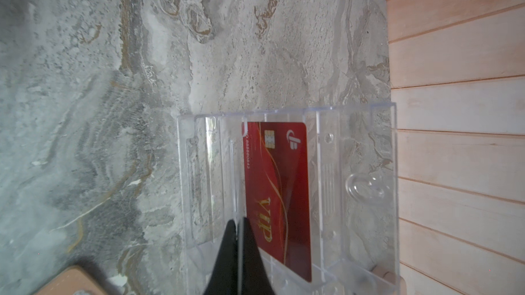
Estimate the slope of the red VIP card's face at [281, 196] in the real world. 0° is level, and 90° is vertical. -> 73°
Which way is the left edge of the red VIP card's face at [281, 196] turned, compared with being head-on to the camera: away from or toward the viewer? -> away from the viewer
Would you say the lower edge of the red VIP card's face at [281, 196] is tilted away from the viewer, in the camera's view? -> yes
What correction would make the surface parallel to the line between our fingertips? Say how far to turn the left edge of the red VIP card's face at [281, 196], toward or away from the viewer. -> turn it toward the viewer by 46°
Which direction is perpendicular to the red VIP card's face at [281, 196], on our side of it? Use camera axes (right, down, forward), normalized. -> x=-0.63, y=0.17, z=-0.76
